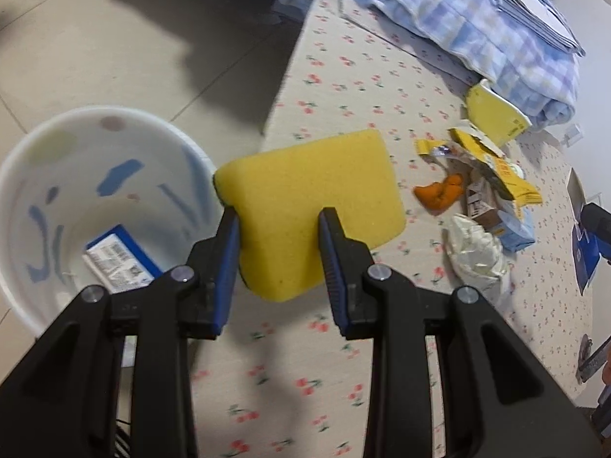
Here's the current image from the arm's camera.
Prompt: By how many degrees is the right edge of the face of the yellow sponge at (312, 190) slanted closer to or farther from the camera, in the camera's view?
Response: Farther by 28°.

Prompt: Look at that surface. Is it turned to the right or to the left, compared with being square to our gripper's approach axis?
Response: Right.

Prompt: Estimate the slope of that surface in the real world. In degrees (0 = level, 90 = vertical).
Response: 8°.

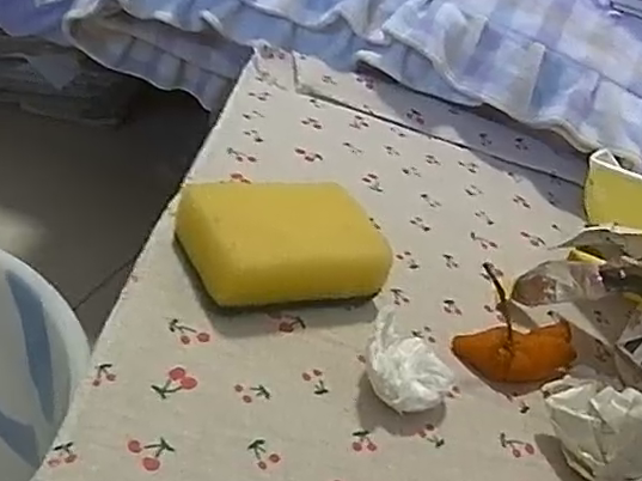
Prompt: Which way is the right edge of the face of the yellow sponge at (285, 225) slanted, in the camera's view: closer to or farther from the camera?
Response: Farther.

